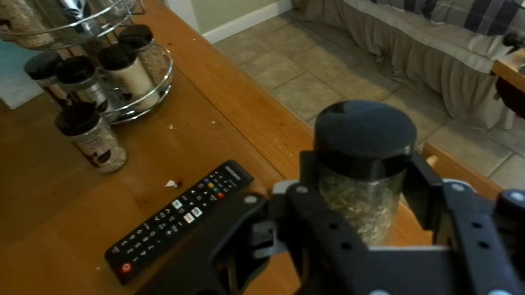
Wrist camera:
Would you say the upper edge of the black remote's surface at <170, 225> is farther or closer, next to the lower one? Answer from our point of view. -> Farther
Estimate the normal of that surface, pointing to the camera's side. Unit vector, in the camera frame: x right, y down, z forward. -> [-0.11, -0.61, -0.79]
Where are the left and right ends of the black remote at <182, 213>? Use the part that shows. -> <110, 270> and <243, 165>
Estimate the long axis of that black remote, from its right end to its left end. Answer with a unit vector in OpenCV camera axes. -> [-0.73, 0.58, -0.35]
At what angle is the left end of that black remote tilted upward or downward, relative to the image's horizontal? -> 39 degrees down
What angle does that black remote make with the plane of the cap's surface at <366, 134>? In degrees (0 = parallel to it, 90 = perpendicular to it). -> 9 degrees
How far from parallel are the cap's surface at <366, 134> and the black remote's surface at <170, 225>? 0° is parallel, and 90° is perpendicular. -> 11 degrees
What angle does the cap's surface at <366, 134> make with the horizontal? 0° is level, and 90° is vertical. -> 10 degrees
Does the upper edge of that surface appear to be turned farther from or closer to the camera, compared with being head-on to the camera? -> Farther
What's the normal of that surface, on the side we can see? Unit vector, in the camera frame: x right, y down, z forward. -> [-0.06, -0.74, -0.67]
